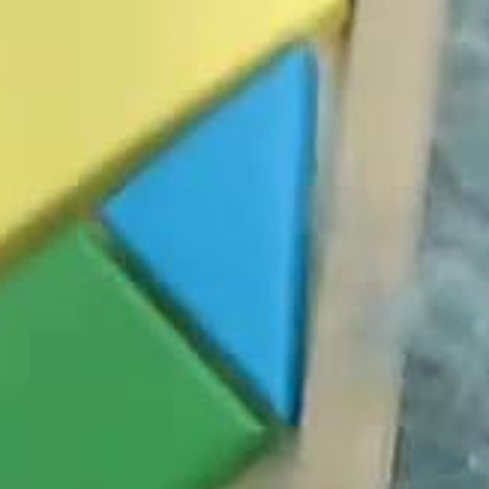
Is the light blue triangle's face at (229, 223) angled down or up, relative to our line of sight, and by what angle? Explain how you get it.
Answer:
Normal (right, down, forward): [-0.27, -0.34, -0.90]
Result: 21 degrees up
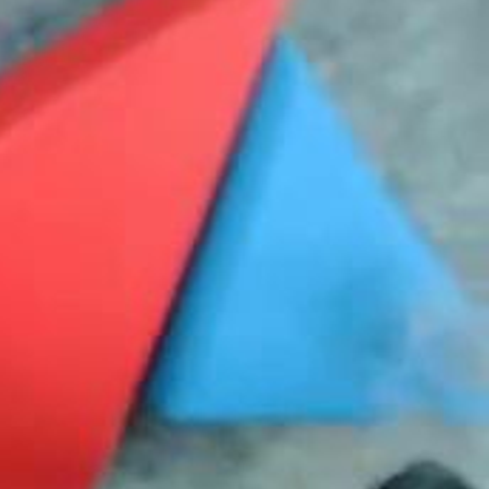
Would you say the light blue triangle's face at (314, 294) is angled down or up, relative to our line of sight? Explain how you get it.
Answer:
Normal (right, down, forward): [0.41, 0.51, -0.76]
Result: down
